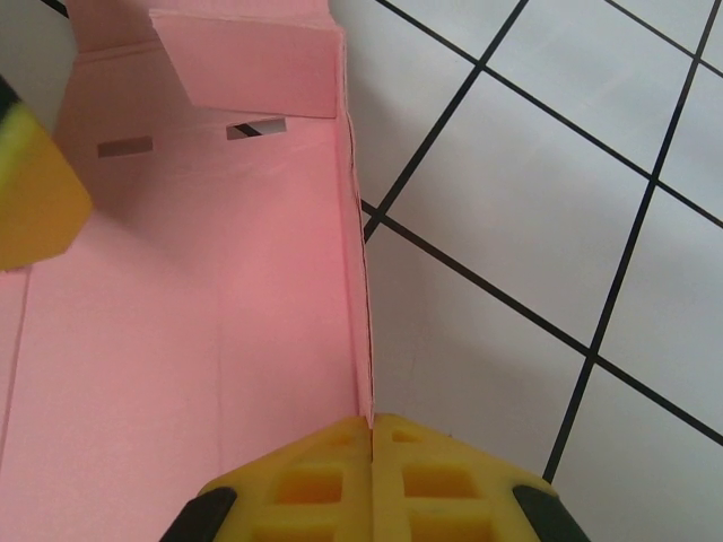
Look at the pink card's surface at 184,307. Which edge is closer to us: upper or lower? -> The lower edge.
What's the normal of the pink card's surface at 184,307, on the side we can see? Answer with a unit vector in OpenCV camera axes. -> [0.07, -0.32, -0.94]
